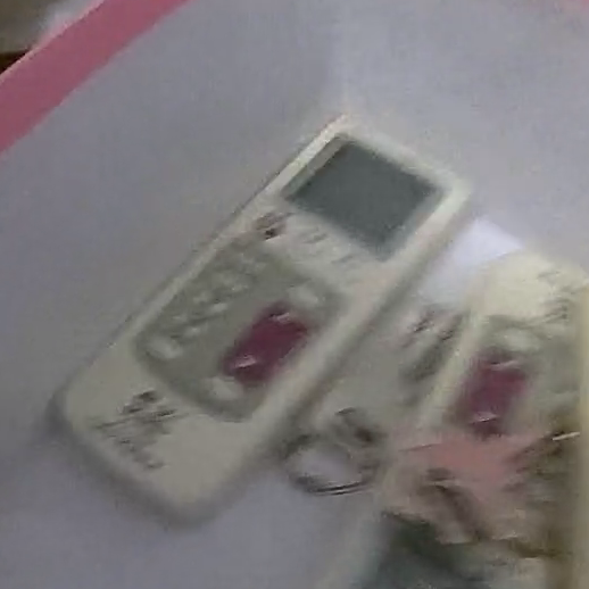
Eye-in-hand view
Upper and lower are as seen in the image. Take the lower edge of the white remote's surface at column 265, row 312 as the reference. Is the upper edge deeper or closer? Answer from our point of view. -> Deeper
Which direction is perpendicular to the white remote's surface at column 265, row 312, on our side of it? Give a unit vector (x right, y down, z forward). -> x=0.01, y=-0.55, z=-0.84
